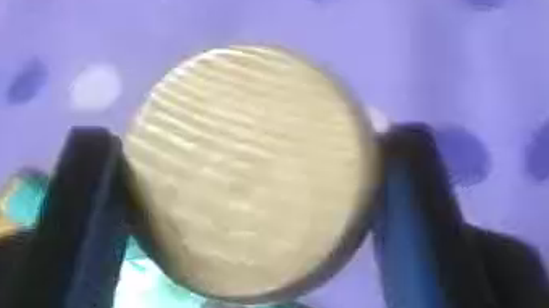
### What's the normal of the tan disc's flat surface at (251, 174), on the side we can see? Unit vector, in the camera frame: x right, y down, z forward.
(-0.21, -0.31, -0.93)

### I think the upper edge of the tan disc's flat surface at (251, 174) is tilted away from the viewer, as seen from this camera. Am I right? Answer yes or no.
yes

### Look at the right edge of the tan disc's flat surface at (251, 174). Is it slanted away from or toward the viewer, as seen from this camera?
toward the viewer

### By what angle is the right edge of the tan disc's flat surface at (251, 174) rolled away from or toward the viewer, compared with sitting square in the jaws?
toward the viewer by 13 degrees

